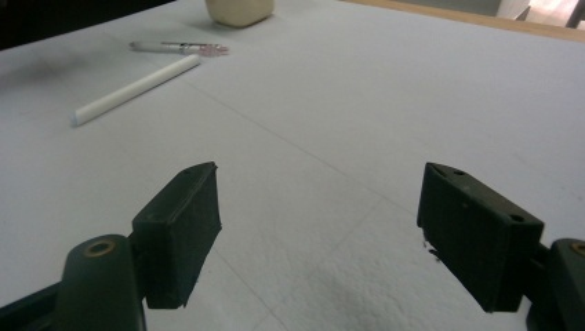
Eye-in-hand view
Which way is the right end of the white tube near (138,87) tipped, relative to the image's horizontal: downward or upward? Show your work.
Ends: right (199,57); left (69,121)
Result: Up.
